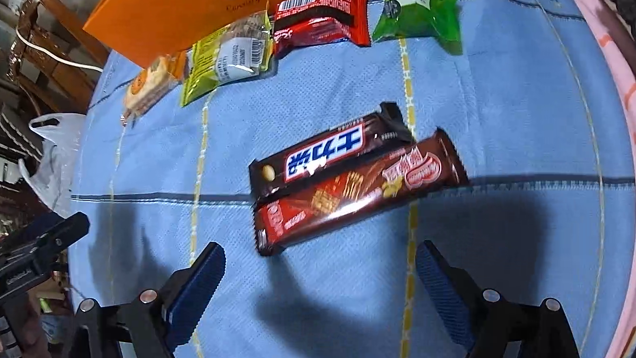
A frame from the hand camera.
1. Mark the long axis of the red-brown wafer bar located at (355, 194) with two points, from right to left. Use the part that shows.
(456, 150) and (252, 235)
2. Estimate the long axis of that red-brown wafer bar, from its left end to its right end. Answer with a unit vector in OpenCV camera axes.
[0.90, -0.39, -0.22]
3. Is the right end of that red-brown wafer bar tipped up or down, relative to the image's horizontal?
Up
